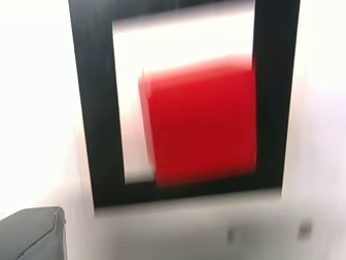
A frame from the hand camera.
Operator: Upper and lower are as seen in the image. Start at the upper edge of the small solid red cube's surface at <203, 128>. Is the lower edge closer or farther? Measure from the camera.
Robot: Farther.
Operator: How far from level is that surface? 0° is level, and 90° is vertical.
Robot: 1°.
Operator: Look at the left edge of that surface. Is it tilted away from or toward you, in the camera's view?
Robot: Toward.
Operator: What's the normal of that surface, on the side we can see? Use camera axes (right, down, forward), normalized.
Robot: [0.17, 0.19, -0.97]
